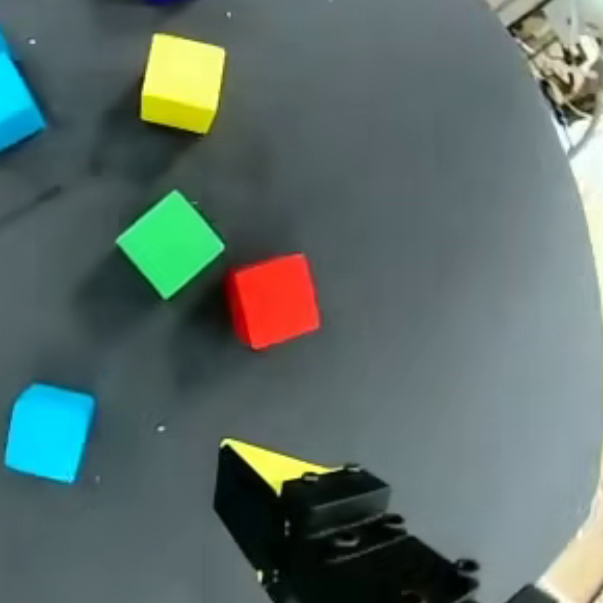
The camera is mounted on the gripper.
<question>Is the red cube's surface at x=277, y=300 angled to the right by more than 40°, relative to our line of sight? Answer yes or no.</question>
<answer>no</answer>
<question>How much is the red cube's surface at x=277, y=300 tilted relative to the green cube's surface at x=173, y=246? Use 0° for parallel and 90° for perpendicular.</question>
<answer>0°</answer>
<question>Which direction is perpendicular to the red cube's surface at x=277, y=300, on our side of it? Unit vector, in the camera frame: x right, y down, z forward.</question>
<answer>[0.36, 0.07, -0.93]</answer>
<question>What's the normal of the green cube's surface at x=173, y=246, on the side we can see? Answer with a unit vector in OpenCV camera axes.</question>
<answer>[0.37, 0.07, -0.93]</answer>
